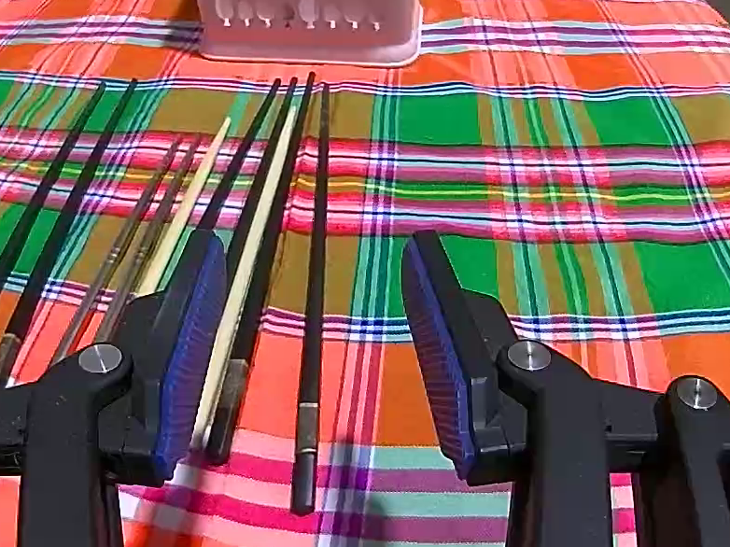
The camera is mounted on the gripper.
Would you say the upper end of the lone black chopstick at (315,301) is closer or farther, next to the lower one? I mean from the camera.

Farther.

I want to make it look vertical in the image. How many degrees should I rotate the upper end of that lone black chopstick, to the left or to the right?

Turn it 3 degrees left.

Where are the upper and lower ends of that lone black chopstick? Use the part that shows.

(326,85) and (301,514)

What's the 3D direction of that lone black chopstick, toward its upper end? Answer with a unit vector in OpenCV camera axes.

[-0.02, -0.79, 0.61]

